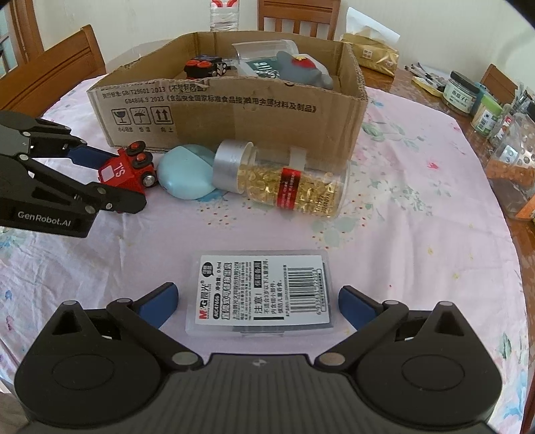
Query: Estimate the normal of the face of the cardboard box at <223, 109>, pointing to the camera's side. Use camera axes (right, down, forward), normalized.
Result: x=-0.20, y=0.77, z=-0.61
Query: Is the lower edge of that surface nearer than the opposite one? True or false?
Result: false
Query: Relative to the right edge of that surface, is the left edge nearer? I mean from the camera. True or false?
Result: false
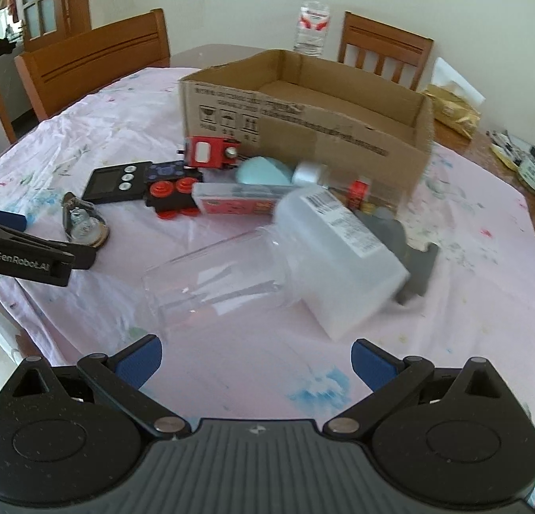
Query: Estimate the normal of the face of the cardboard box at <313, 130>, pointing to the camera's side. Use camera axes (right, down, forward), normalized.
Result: x=-0.44, y=0.67, z=-0.60
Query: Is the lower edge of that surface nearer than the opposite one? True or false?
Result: false
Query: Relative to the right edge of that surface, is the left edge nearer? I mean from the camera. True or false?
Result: false
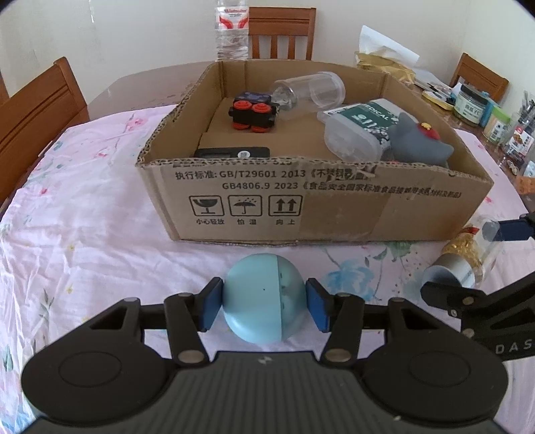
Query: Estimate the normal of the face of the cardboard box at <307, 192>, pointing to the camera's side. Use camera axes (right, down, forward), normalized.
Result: x=-0.01, y=0.75, z=-0.66
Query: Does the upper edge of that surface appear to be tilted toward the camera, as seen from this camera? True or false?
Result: true
